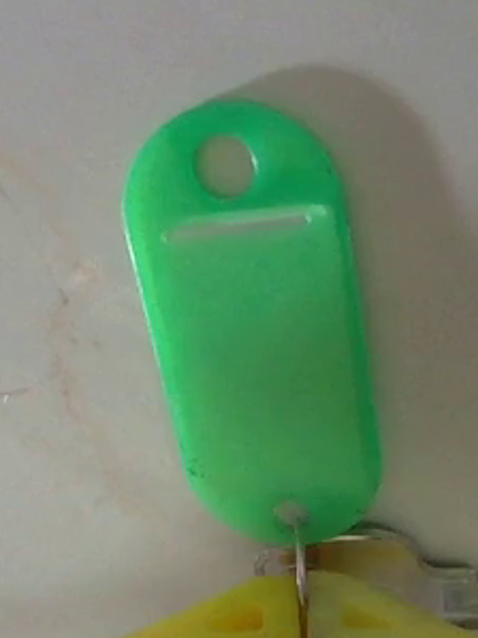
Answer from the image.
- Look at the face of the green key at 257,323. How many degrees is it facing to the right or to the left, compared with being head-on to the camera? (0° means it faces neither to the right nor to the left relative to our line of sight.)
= left by 12 deg
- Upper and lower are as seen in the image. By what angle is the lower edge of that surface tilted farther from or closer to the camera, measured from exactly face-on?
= farther by 21 deg
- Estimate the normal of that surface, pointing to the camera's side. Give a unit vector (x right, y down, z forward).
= [-0.21, 0.35, -0.91]
